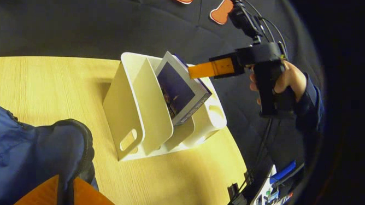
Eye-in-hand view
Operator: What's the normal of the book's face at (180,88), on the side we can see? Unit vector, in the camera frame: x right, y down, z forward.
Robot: [-0.64, 0.00, -0.77]
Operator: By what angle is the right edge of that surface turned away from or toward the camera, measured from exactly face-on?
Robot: 41° toward
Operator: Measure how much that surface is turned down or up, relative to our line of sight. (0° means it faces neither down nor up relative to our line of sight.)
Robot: 3° up
